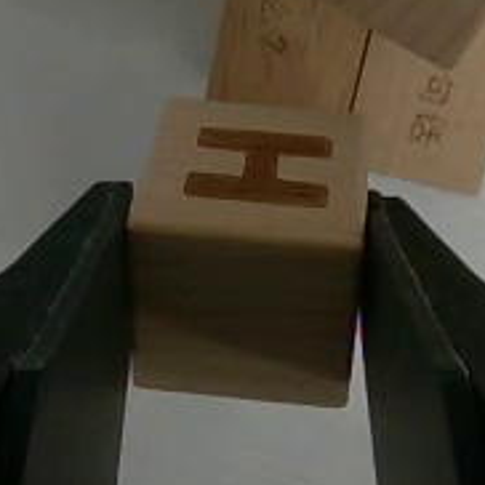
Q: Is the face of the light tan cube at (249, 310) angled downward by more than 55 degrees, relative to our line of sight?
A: No
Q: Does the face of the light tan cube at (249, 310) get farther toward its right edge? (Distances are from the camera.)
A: No
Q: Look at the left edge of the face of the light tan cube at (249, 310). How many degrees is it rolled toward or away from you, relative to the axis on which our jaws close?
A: Away from me by 7 degrees
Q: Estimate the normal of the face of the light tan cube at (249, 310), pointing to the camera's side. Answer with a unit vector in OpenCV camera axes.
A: [-0.12, 0.63, -0.77]
